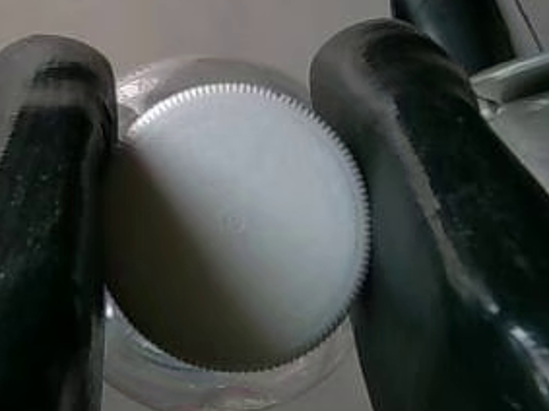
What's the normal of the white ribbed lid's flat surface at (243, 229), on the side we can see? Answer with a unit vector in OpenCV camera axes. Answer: (0.03, 0.04, -1.00)
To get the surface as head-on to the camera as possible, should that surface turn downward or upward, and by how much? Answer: turn it 4° upward
